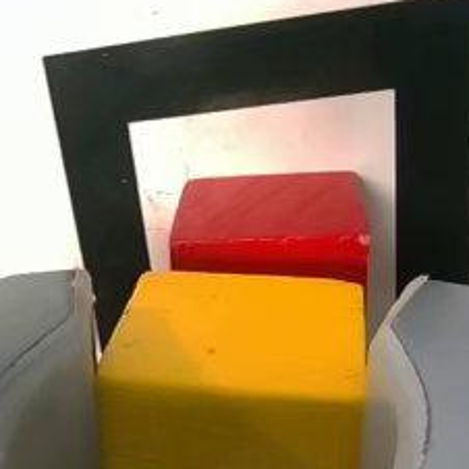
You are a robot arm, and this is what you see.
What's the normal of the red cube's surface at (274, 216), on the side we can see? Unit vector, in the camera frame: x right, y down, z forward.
(-0.05, -0.91, -0.41)
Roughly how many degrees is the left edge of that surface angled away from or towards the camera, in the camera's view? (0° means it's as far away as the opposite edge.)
4° away
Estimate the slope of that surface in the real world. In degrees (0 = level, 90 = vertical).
87°
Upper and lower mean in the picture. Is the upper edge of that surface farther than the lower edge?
Yes
